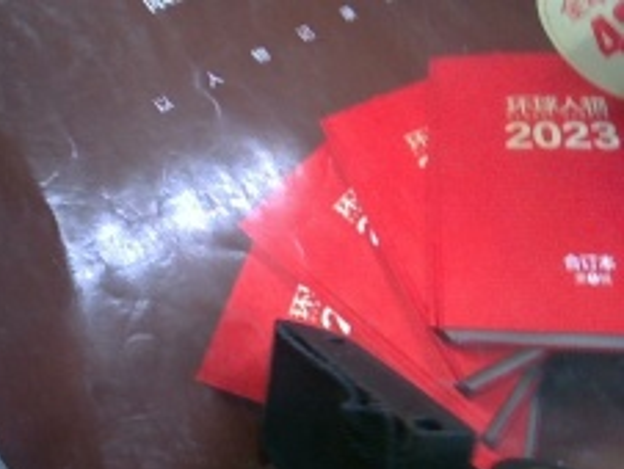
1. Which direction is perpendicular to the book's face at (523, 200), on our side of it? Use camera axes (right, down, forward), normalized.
x=0.34, y=-0.40, z=-0.85
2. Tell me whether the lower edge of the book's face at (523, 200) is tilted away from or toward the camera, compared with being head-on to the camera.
Toward
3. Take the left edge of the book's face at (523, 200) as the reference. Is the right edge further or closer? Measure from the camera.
Further
